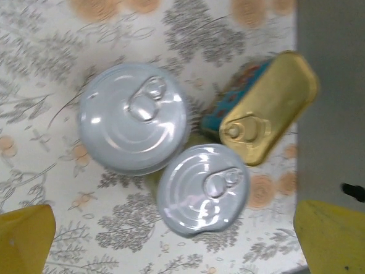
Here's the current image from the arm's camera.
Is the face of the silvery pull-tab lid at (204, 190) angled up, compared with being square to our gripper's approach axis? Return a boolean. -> true
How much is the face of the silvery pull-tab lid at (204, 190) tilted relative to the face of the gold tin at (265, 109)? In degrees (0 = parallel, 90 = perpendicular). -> 2°
